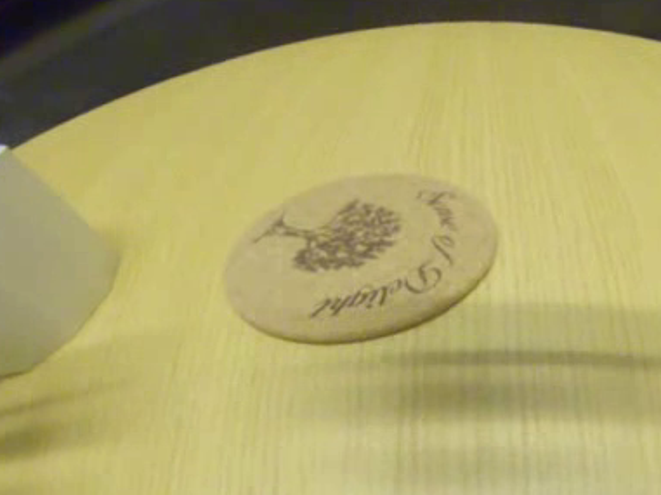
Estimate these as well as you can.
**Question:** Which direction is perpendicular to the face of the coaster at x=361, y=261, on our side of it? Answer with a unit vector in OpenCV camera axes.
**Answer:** [-0.21, -0.70, -0.68]

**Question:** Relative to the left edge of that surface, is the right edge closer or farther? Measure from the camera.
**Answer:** Closer.

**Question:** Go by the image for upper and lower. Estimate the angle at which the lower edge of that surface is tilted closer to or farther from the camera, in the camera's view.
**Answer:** 44° closer.

